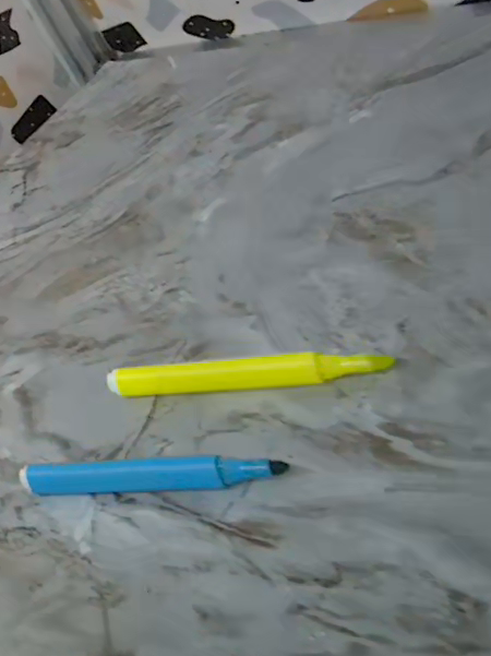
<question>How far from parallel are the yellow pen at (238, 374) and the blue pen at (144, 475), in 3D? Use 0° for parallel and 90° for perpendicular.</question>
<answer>4°.</answer>
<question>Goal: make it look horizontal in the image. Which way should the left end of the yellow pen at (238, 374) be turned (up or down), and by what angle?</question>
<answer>Turn it 4° up.</answer>
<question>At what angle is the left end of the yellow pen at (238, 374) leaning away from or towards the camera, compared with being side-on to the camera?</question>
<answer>18° away.</answer>
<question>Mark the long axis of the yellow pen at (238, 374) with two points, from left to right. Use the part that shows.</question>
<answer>(107, 384) and (395, 362)</answer>
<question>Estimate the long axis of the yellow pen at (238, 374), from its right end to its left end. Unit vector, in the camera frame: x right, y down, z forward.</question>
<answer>x=-0.94, y=0.17, z=0.29</answer>
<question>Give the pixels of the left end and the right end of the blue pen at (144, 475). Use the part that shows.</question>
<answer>(20, 481) and (288, 468)</answer>
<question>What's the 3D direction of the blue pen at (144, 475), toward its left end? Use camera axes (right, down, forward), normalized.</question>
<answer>x=-0.95, y=0.22, z=0.24</answer>
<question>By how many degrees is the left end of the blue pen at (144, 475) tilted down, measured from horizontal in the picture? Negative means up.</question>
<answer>3</answer>
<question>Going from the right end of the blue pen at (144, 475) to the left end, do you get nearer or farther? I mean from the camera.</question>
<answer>Farther.</answer>
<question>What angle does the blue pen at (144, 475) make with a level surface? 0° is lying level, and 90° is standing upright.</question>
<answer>1°.</answer>
